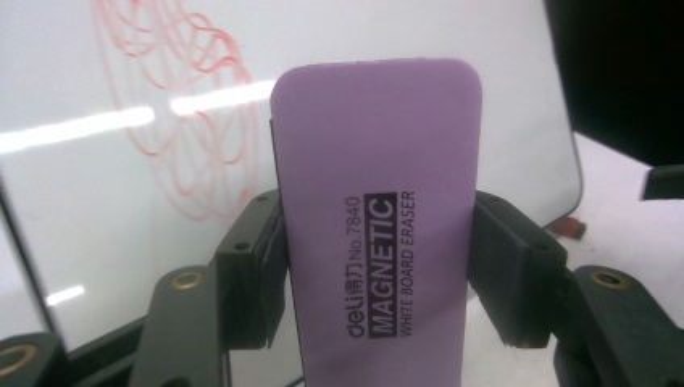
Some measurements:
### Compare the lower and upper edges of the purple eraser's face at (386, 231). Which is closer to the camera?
upper

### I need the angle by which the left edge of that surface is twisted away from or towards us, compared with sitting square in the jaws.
towards by 1 degree

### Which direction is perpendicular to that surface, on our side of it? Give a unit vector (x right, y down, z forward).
x=0.02, y=0.23, z=-0.97

